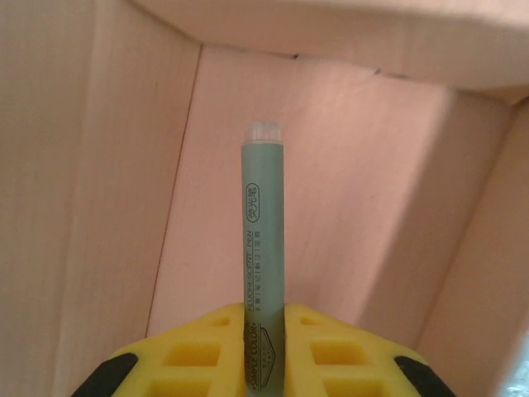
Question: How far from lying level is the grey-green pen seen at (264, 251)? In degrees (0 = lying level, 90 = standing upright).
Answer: 7°

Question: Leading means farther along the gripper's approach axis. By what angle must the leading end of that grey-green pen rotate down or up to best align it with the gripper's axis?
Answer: turn it 65° down

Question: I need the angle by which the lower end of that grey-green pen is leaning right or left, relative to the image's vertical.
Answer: 0°

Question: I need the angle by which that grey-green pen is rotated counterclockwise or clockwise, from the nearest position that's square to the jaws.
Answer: 1° clockwise

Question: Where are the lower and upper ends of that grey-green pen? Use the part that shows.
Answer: (263, 396) and (264, 121)

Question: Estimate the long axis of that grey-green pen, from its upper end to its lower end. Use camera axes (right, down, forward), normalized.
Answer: [0.00, 1.00, 0.01]

